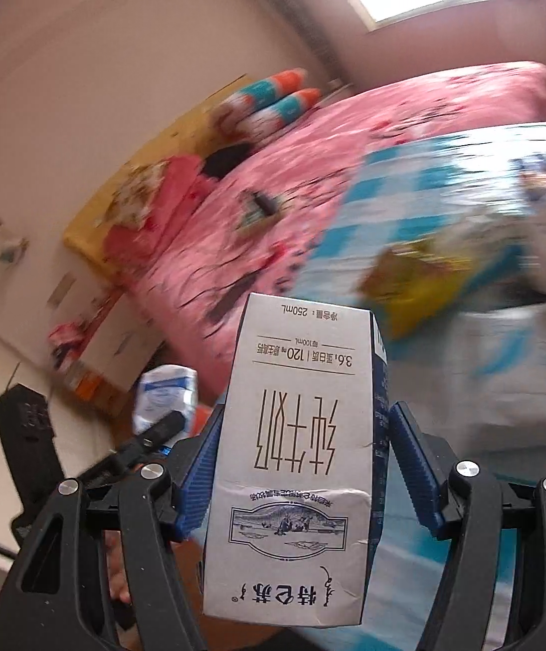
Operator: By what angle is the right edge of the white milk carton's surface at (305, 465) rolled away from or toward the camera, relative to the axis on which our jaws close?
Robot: 6 degrees away from the camera
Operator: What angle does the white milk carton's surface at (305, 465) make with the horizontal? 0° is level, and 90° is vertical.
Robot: 40 degrees
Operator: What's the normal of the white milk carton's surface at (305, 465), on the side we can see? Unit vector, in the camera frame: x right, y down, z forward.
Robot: (-0.01, -0.52, -0.85)
